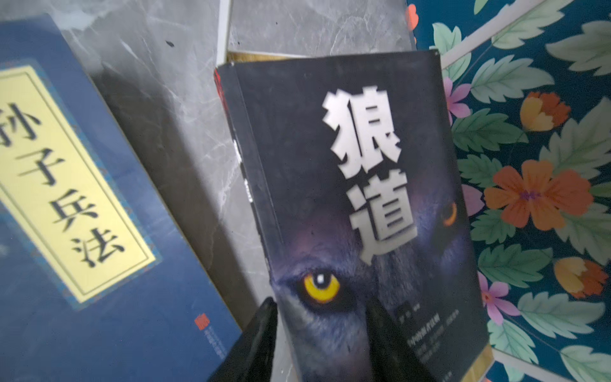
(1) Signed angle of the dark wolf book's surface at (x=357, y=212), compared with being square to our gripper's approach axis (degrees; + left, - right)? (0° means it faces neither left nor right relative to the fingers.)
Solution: -28
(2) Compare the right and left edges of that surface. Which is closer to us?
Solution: Left.
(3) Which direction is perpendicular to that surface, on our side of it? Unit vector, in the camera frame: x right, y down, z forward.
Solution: (0.36, -0.04, -0.93)
